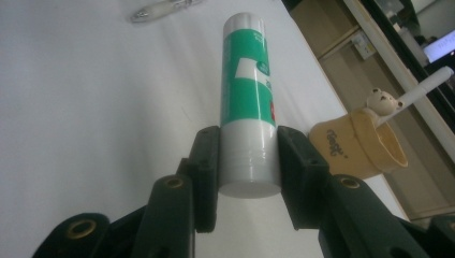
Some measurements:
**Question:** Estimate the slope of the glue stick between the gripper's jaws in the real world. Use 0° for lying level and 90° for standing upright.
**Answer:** 7°

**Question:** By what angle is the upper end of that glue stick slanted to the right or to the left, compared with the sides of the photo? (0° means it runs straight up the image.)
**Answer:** 3° to the left

